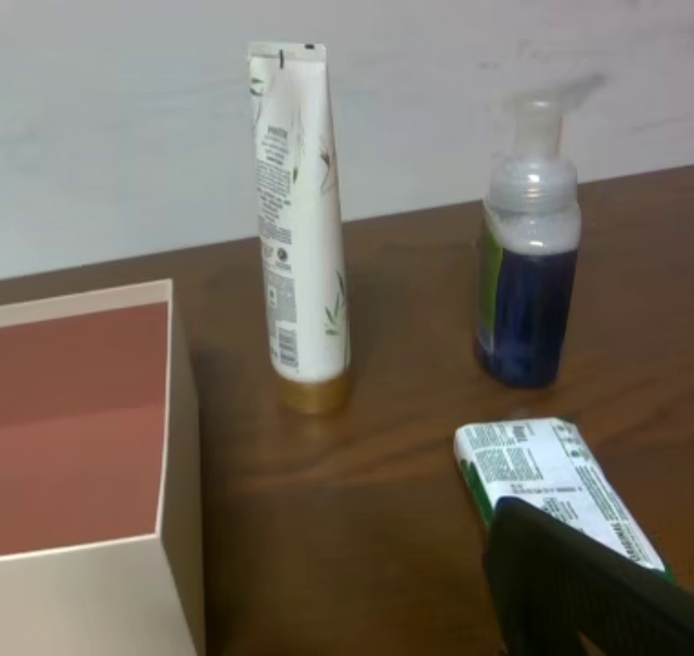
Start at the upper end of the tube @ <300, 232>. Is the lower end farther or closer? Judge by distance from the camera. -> farther
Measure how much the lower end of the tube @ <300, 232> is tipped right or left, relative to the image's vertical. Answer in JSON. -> {"direction": "right", "degrees": 4}
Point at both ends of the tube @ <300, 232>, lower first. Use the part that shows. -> <313, 412> and <286, 37>
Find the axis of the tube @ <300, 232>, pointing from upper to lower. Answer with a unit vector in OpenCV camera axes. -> x=0.03, y=0.88, z=0.47
